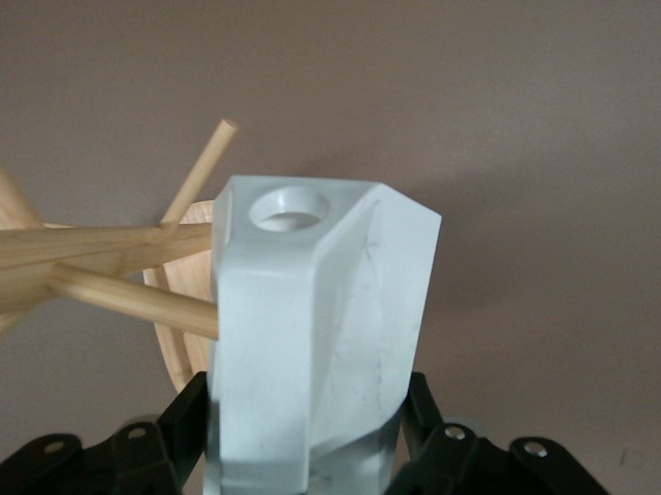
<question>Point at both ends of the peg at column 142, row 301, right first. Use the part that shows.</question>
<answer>column 221, row 323 and column 51, row 275</answer>
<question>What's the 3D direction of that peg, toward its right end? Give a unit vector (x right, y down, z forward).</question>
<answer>(0.95, 0.20, -0.26)</answer>
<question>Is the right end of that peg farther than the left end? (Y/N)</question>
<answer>N</answer>
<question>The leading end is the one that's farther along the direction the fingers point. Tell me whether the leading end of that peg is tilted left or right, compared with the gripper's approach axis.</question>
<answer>left</answer>
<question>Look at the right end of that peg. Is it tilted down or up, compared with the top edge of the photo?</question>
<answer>down</answer>
